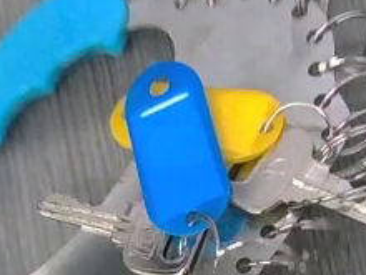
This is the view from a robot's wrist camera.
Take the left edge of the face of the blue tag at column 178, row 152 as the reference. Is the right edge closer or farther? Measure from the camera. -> Closer
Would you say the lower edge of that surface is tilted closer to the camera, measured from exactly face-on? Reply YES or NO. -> YES
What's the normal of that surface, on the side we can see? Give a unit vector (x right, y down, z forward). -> [-0.30, -0.43, -0.85]
